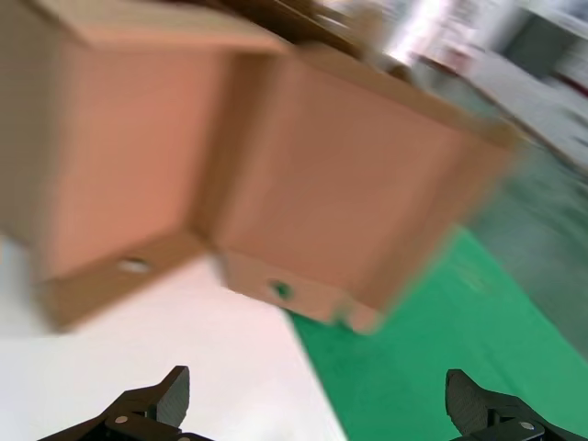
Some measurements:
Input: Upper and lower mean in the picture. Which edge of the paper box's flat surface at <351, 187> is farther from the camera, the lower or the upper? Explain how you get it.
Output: Normal (right, down, forward): x=-0.21, y=0.51, z=-0.83
Result: The lower edge.
